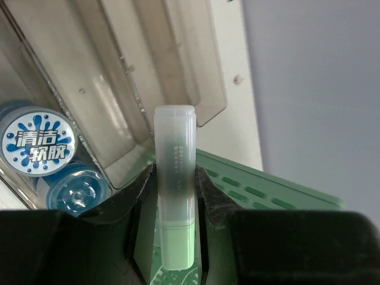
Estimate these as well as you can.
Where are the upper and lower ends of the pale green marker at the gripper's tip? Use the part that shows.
(173, 105) and (178, 269)

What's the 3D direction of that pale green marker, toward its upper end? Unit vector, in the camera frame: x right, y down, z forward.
x=-0.01, y=-0.96, z=-0.28

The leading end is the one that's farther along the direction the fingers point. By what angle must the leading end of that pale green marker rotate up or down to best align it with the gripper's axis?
Turn it down by 56 deg.

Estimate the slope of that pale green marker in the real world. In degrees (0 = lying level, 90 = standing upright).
4 deg.

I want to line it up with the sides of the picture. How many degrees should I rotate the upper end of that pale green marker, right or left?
Turn it right by 2 deg.

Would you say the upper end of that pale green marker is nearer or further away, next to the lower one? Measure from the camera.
Nearer.

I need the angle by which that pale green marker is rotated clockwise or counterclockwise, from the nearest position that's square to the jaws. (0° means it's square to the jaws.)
Counterclockwise by 1 deg.

